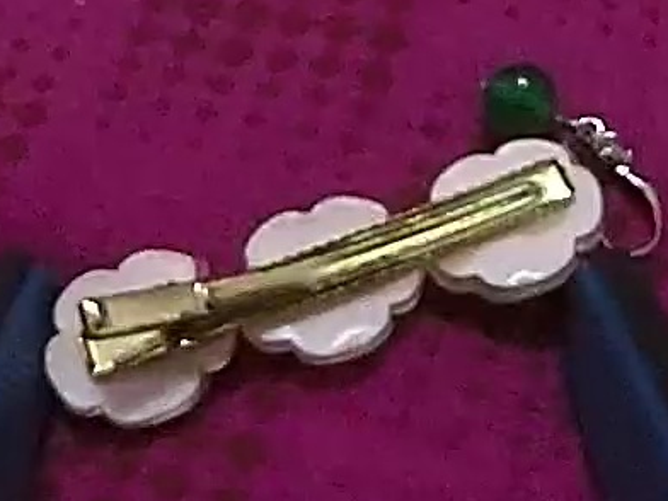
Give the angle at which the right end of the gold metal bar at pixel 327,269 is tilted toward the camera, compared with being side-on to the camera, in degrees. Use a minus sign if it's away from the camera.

-5

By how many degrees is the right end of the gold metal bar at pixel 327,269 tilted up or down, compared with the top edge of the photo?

up by 19 degrees

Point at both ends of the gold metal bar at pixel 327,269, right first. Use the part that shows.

571,182 and 81,346

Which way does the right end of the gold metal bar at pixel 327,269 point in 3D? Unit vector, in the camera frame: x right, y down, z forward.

(0.94, -0.32, 0.10)

